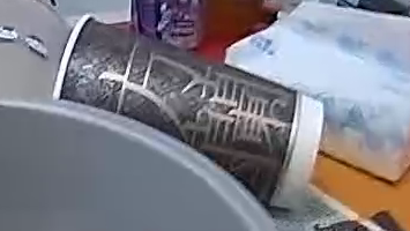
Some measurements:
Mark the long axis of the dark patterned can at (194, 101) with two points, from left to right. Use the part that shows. (66, 46) and (319, 162)
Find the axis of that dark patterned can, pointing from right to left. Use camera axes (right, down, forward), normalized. x=-0.91, y=-0.41, z=-0.04
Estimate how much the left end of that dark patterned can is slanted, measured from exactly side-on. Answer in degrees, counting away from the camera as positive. -1
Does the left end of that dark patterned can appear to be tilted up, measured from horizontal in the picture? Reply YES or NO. YES
